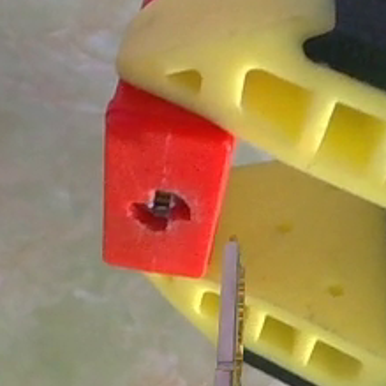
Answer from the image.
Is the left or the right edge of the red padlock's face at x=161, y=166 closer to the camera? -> The right edge.
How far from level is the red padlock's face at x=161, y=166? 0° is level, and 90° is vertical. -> 80°.
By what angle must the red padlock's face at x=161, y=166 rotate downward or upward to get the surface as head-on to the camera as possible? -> Turn it upward by 43°.
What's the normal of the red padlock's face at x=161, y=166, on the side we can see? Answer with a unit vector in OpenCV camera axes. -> [-0.17, 0.69, -0.70]
